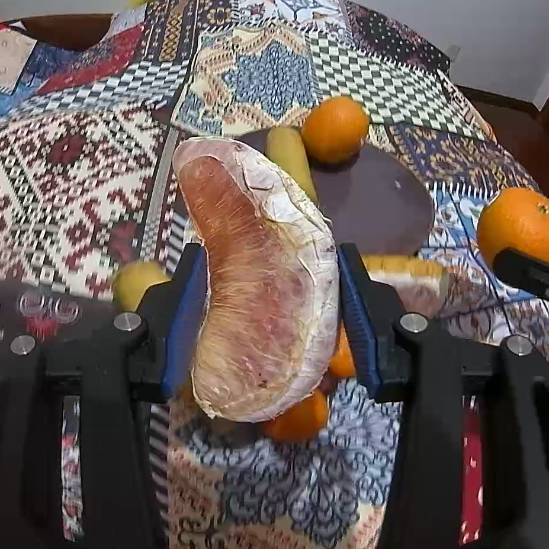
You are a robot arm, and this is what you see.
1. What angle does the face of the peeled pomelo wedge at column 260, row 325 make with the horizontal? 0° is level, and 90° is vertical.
45°
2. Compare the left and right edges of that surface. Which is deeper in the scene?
The left edge
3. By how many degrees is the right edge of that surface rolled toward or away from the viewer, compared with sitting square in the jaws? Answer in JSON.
{"direction": "toward", "degrees": 27}
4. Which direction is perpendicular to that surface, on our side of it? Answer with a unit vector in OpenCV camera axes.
[-0.43, -0.11, -0.89]
